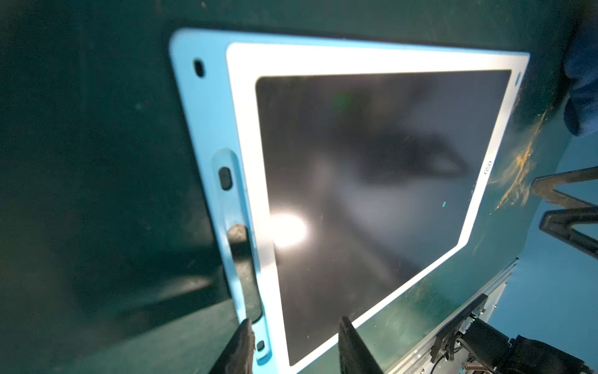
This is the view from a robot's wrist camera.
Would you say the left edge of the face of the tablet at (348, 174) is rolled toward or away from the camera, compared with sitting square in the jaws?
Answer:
Toward the camera
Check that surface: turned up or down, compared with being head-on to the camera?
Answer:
Down
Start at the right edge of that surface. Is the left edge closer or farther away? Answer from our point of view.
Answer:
Closer
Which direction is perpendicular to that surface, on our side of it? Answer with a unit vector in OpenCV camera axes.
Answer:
[0.52, 0.32, -0.79]
